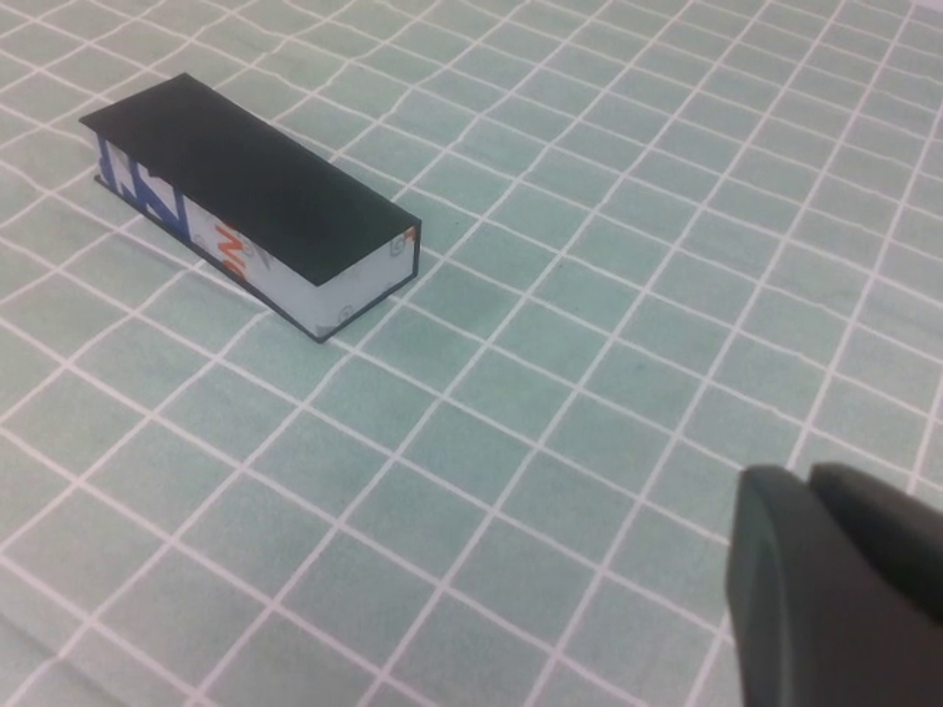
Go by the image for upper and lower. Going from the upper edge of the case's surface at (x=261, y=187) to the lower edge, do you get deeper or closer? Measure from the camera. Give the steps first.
Normal (right, down, forward): x=0.11, y=-0.66, z=-0.74
Result: closer
